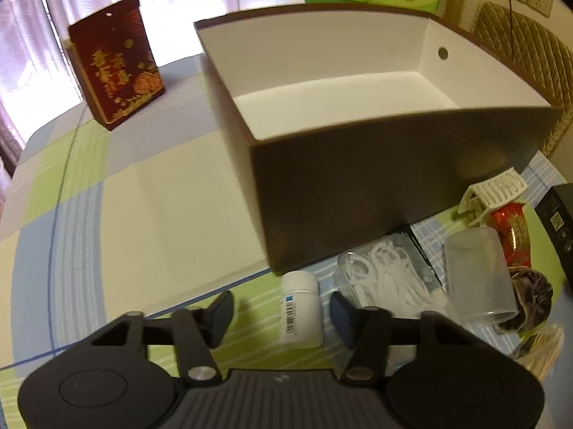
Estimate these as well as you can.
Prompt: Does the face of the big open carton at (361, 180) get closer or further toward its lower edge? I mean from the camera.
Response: further

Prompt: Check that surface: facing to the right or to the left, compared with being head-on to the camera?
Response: right

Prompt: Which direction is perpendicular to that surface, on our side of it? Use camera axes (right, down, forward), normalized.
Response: x=0.34, y=0.78, z=-0.53

